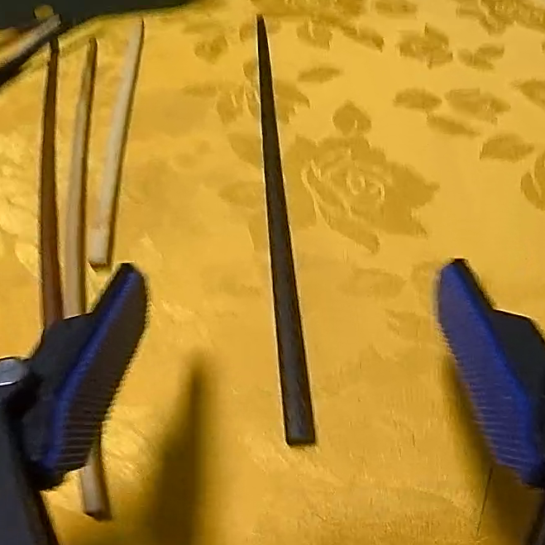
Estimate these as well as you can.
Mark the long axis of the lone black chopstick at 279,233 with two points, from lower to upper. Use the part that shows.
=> 300,447 and 260,16
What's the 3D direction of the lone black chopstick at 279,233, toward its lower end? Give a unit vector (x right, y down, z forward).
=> x=0.06, y=0.80, z=-0.59
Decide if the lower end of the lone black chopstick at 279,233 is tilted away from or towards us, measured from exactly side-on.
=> towards
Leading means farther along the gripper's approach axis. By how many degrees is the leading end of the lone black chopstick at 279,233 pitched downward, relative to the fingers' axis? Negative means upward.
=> -24
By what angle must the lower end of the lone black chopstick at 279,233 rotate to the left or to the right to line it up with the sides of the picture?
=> turn it 5° left
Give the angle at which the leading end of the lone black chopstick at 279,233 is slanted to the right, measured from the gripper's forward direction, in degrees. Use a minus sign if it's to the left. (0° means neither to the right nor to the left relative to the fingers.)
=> -5
